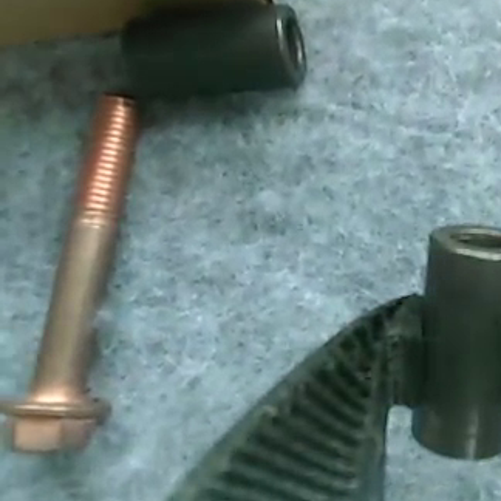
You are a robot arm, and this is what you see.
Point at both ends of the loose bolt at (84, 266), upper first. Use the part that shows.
(120, 96) and (47, 452)
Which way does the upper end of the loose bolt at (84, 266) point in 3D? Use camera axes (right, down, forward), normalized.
(0.12, -0.98, 0.16)
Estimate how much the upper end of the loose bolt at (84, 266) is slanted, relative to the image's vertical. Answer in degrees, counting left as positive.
-12
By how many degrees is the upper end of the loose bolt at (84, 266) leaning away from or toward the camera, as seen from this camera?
Away from the camera by 7°.
